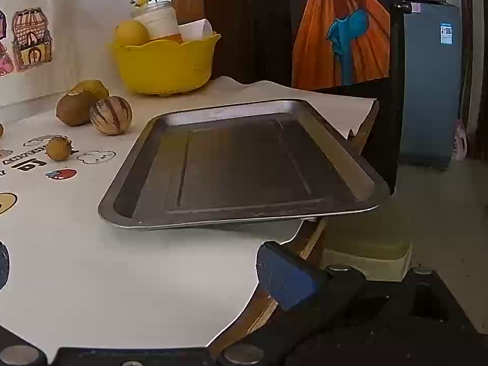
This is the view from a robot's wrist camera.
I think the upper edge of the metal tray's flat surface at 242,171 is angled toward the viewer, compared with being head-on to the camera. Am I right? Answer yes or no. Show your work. Normal (right, down, forward): (-0.05, -0.90, -0.43)
Result: no
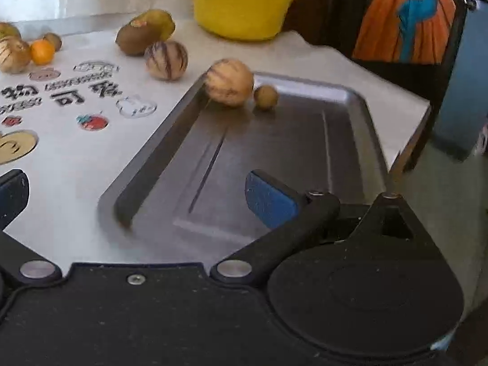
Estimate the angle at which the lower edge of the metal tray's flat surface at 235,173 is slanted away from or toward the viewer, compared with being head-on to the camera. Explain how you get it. Normal (right, down, forward): (0.17, -0.75, -0.64)
Result: toward by 51 deg
